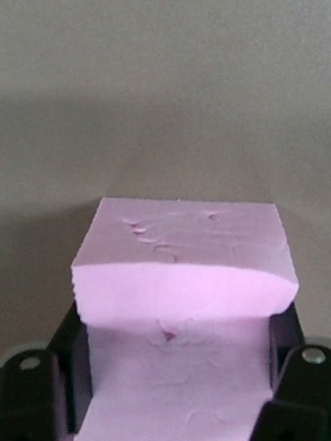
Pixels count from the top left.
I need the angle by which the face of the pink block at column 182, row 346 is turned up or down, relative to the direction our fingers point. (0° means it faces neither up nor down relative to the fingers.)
1 degree down
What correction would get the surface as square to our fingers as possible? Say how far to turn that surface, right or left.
turn it 3 degrees left
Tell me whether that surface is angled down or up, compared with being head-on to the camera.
down
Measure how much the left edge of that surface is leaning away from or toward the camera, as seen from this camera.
0 degrees
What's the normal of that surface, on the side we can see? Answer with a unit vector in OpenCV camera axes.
[-0.04, 0.31, -0.95]
